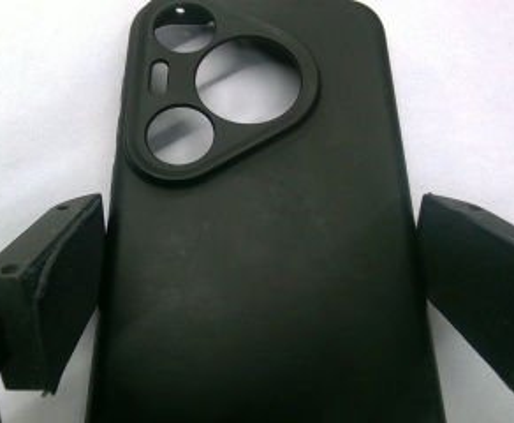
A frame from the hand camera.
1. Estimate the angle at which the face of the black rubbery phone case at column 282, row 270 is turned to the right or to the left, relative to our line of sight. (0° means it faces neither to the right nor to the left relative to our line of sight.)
Right by 8 degrees
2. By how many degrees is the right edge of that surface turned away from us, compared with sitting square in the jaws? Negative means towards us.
-1
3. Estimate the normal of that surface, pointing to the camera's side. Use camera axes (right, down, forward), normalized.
(0.07, -0.27, -0.96)
